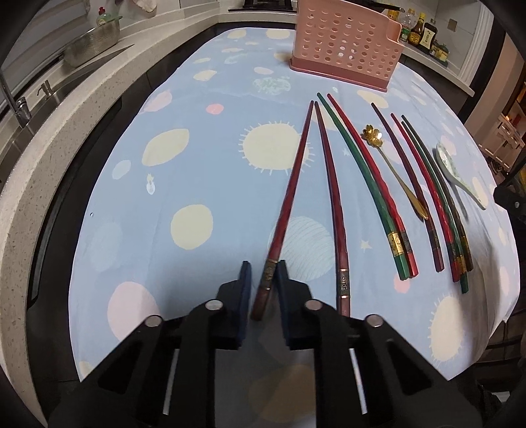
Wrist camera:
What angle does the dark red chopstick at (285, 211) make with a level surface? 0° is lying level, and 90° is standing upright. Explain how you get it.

Ends: upper (312, 100); lower (254, 320)
Axis, lower to upper (right, down, forward): x=0.27, y=-0.85, z=0.45
Up: x=0.04, y=-0.45, z=-0.89
Result: 1 degree.

